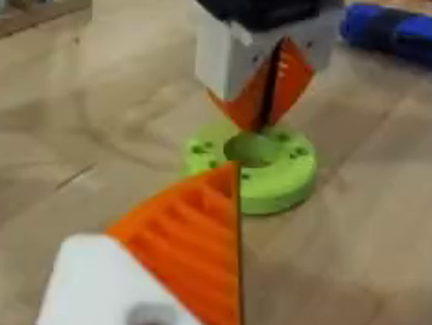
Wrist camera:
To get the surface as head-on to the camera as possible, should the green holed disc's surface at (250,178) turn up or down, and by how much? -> Turn it down by 50°
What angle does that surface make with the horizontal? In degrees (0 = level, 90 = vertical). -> 1°
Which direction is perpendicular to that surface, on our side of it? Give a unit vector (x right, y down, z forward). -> [0.04, -0.78, -0.63]
